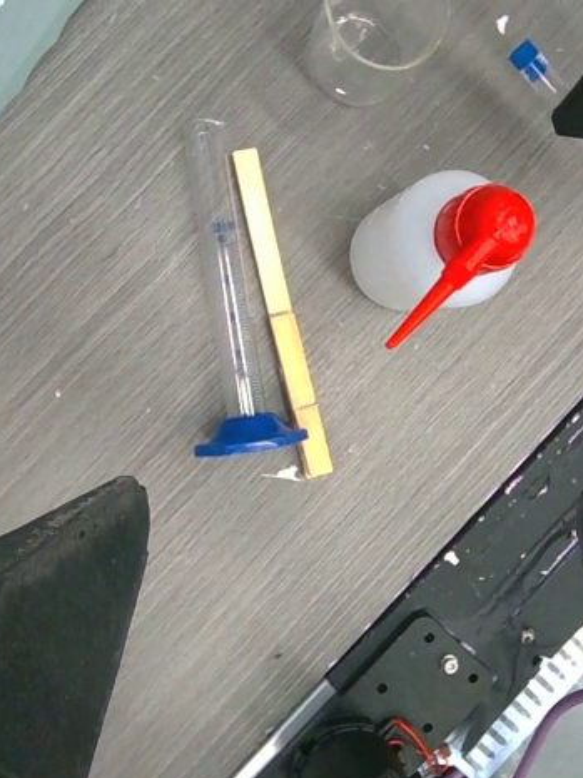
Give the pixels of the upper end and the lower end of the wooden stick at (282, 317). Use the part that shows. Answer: (242, 149) and (320, 476)
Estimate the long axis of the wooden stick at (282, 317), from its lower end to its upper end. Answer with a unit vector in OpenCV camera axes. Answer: x=-0.23, y=-0.97, z=-0.01
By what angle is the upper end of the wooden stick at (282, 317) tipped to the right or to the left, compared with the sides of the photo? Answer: To the left by 13 degrees.
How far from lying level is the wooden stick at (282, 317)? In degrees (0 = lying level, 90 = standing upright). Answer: 6 degrees.
